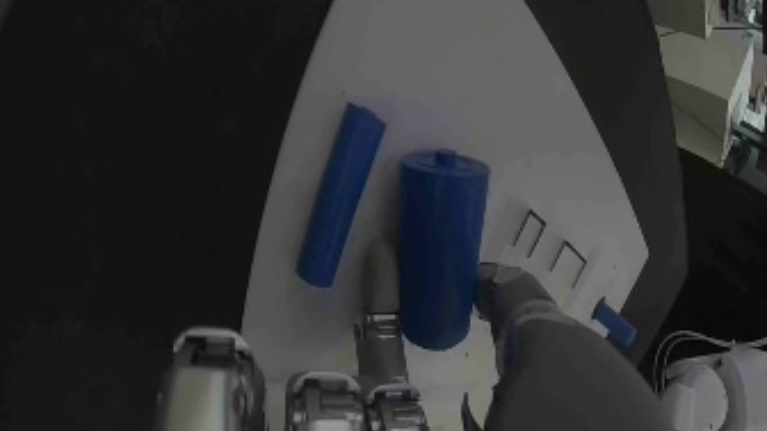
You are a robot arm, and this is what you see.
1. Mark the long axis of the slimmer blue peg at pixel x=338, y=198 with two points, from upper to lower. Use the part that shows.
x=371, y=111 and x=310, y=285
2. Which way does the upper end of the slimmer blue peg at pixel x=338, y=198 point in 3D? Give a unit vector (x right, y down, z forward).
x=0.43, y=-0.90, z=-0.11
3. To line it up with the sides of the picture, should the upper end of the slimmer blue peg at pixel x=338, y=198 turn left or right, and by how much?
Turn it 20° left
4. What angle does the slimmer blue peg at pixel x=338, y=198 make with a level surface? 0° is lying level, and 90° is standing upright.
0°
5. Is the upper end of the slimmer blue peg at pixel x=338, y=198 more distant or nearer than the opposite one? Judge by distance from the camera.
Nearer
